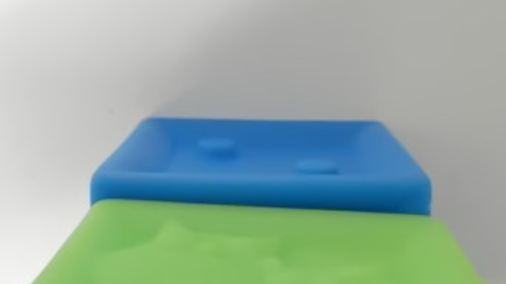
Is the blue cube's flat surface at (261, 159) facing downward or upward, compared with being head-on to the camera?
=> Upward
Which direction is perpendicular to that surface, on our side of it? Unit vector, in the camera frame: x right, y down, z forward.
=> (0.02, -0.98, -0.20)
